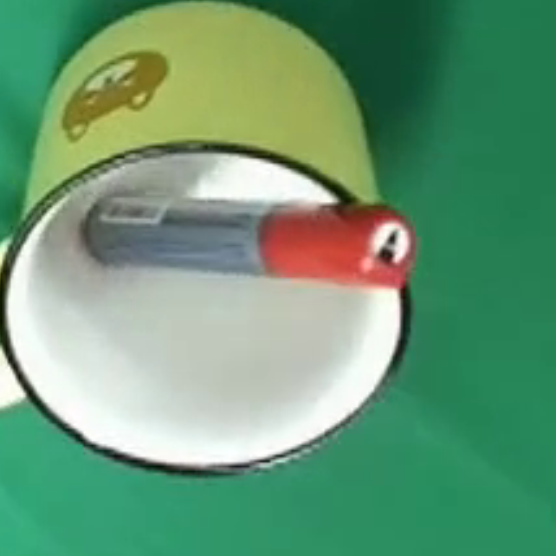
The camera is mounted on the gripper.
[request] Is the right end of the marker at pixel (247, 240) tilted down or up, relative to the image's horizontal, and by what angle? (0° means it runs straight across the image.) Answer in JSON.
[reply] {"direction": "down", "degrees": 3}
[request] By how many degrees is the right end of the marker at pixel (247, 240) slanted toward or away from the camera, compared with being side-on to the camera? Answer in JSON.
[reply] {"direction": "toward", "degrees": 52}
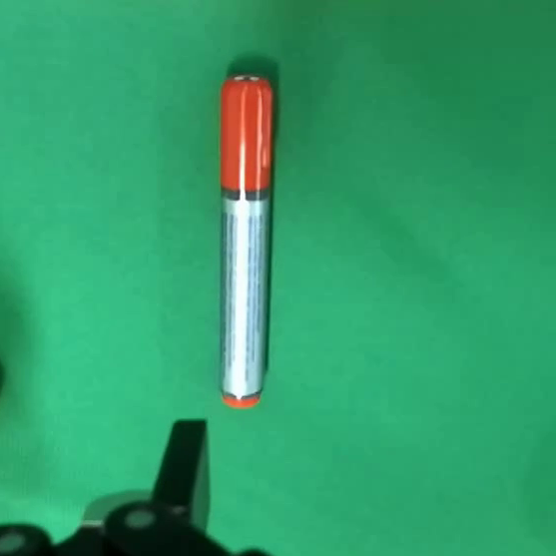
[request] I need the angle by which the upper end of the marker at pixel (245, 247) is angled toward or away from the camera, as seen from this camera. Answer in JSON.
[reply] {"direction": "toward", "degrees": 28}
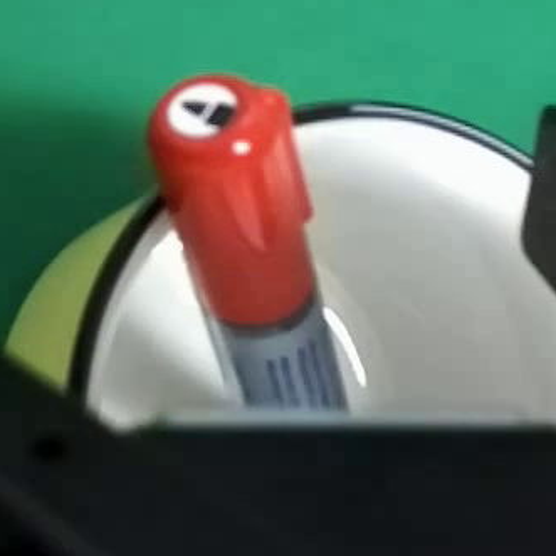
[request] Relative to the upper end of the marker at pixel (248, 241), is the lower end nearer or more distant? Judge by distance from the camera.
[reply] More distant.
